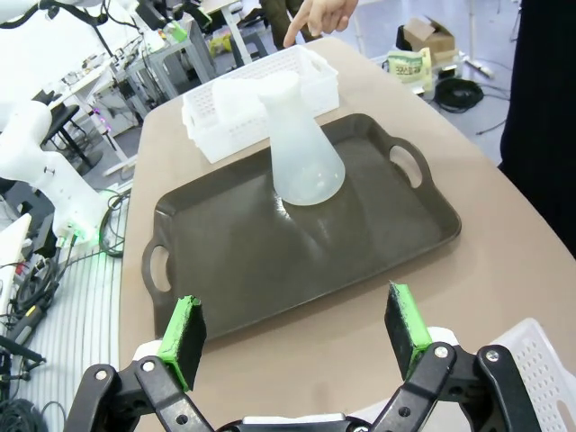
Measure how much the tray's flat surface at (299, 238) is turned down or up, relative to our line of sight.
up by 35 degrees

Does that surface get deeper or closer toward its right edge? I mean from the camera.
closer

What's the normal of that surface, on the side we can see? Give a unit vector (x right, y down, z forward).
[-0.29, -0.61, -0.74]

